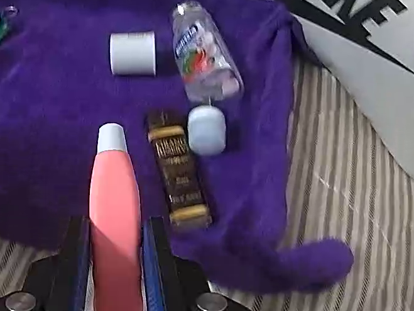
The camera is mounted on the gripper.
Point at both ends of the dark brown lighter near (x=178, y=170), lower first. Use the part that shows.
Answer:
(x=194, y=230) and (x=161, y=109)
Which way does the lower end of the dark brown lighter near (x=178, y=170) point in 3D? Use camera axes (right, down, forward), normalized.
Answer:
[0.28, 0.83, -0.49]
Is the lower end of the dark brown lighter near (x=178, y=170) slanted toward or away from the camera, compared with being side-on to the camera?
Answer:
toward
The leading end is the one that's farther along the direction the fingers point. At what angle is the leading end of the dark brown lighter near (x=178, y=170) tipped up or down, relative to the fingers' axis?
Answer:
up by 38°
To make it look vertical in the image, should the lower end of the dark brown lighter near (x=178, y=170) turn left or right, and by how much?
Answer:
turn it left by 15°
